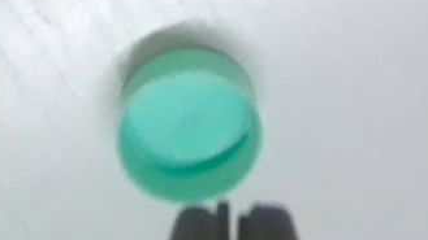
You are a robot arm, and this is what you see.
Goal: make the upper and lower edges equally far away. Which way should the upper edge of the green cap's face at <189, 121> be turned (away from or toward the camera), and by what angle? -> Turn it 38 degrees away from the camera
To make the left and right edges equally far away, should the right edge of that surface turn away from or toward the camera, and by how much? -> Turn it 4 degrees toward the camera
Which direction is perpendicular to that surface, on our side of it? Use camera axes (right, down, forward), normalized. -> [0.07, 0.62, -0.78]
